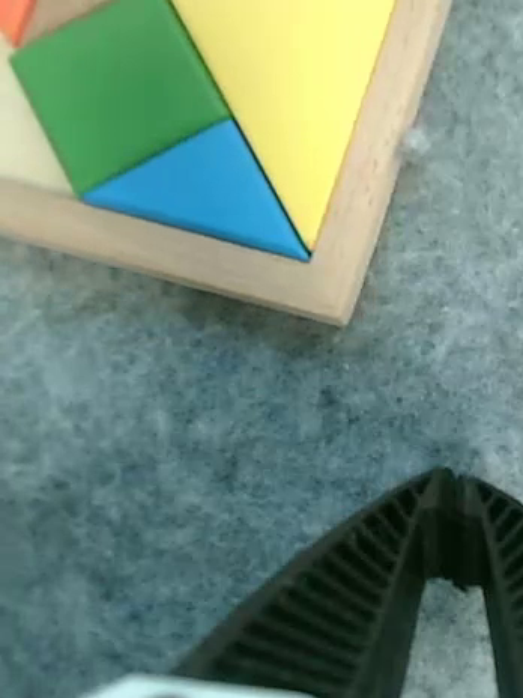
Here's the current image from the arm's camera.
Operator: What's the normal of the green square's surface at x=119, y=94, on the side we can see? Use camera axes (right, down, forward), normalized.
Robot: (-0.28, -0.19, -0.94)
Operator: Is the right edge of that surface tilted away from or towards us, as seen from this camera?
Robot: towards
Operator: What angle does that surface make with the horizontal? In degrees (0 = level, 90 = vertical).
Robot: 1 deg
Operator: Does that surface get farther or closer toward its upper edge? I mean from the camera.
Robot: farther
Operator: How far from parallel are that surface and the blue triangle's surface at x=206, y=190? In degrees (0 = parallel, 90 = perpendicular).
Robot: 1 deg
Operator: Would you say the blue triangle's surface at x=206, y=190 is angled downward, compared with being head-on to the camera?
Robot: no
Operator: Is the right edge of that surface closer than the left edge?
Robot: yes
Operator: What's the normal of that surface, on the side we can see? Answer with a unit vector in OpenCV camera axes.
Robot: (-0.26, -0.18, -0.95)
